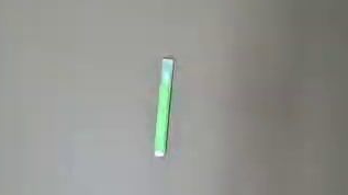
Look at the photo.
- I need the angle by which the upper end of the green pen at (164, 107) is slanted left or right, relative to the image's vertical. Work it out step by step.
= Ends: upper (168, 57); lower (159, 157)
Result: 5° right
